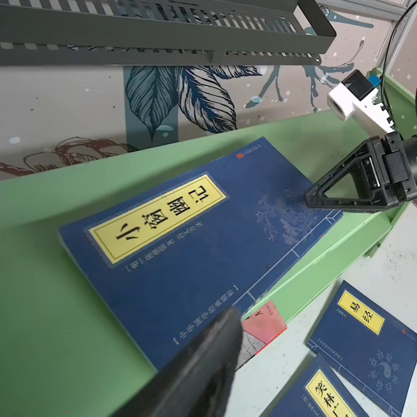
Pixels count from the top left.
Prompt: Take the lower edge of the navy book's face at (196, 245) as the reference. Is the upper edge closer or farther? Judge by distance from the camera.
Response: Farther.

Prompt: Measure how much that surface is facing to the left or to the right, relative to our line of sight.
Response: Right by 6°.

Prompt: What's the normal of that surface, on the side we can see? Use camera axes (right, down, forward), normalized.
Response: [0.12, -0.57, -0.81]

